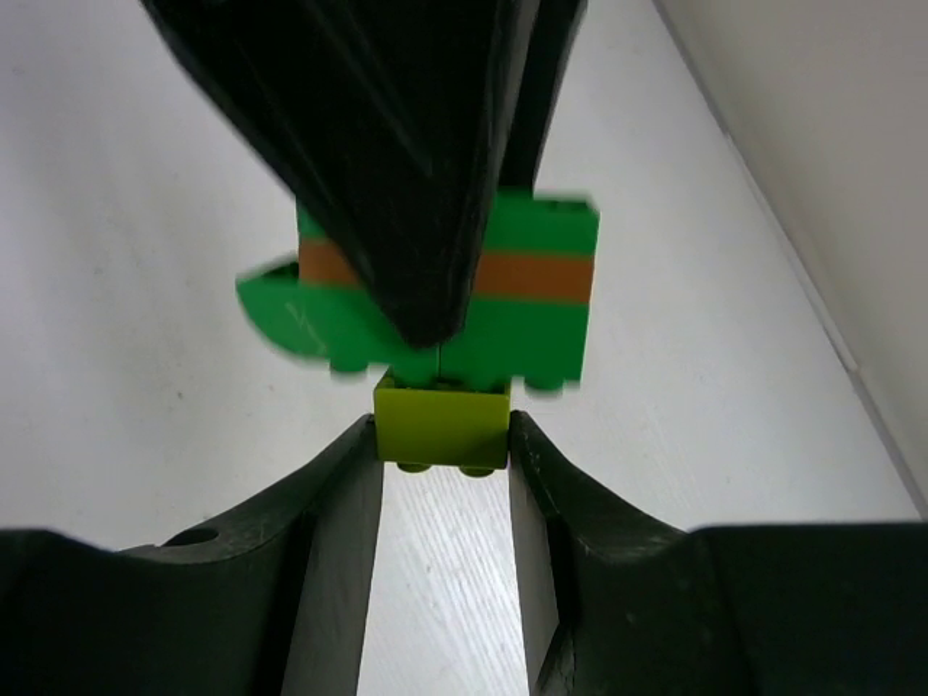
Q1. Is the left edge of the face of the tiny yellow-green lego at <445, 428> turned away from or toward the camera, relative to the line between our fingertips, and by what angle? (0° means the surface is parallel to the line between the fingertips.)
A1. Away by 5 degrees

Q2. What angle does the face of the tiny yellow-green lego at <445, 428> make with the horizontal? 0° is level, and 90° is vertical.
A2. 47 degrees

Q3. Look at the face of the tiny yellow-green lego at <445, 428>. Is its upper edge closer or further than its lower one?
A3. Closer

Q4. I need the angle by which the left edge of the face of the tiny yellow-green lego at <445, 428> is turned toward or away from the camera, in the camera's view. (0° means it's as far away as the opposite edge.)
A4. Away by 8 degrees

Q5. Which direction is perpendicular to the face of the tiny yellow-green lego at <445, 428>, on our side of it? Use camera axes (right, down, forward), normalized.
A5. x=-0.09, y=0.45, z=-0.89

